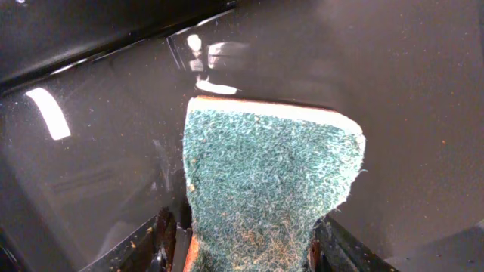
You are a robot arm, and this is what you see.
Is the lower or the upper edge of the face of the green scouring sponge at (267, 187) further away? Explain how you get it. Normal (right, down, forward): x=-0.04, y=0.21, z=-0.98
Result: lower
